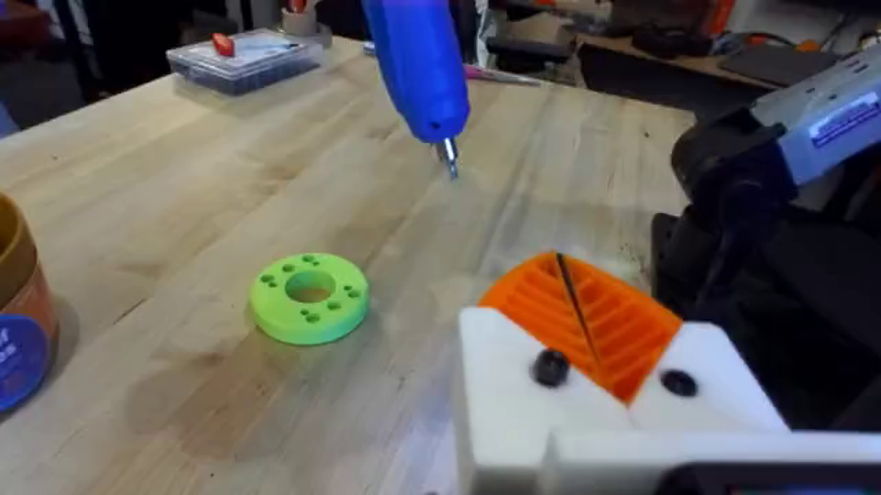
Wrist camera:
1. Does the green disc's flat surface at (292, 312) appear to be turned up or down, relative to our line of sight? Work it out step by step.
Normal (right, down, forward): (0.11, -0.79, -0.61)
Result: Up.
